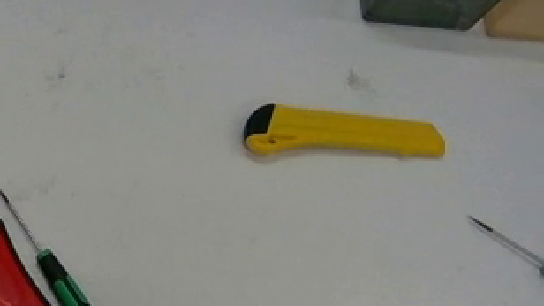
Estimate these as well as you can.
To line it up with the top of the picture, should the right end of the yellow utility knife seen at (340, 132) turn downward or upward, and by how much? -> Turn it 4° upward.
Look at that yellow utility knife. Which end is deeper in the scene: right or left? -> The right end.
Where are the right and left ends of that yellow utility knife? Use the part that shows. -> (447, 139) and (245, 125)
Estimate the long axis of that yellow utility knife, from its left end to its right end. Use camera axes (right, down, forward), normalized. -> (0.88, 0.09, 0.46)
